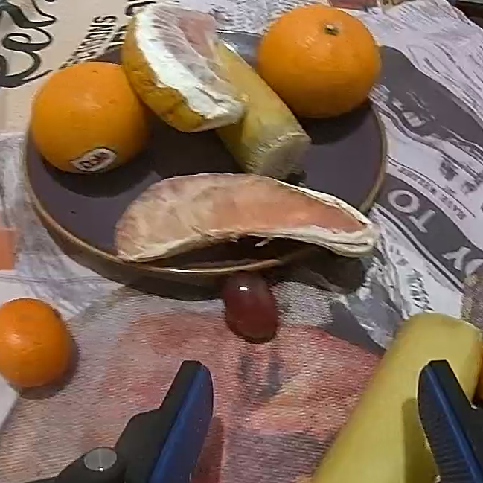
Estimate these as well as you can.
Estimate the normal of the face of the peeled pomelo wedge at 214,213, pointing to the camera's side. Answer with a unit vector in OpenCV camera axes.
x=-0.10, y=-0.64, z=-0.77
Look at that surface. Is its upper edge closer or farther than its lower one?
farther
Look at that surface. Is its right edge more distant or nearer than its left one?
nearer
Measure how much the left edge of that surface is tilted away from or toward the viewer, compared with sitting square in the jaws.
1° toward
